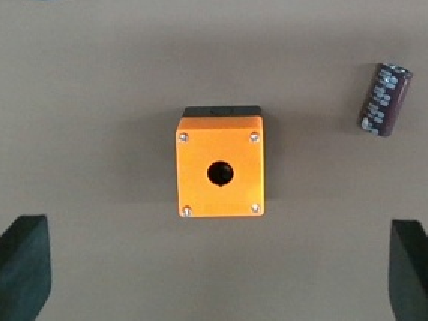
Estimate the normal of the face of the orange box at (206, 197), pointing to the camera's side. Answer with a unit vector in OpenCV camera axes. (-0.08, 0.38, -0.92)
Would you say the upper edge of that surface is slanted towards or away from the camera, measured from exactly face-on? towards the camera
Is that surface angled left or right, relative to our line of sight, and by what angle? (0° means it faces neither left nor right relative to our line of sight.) 6° left
